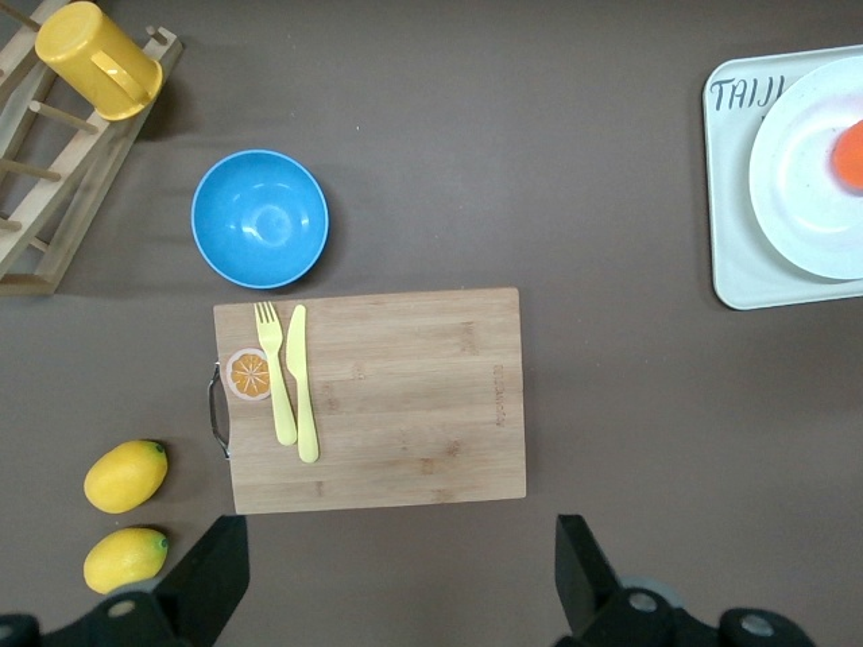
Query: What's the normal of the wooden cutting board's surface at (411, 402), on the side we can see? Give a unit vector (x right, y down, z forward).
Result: [0.00, 0.10, -0.99]
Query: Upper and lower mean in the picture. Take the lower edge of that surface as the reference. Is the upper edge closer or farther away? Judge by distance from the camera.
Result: Closer.
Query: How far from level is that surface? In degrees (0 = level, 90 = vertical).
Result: 0 deg.
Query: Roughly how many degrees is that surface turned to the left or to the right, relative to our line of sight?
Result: 2 deg left.
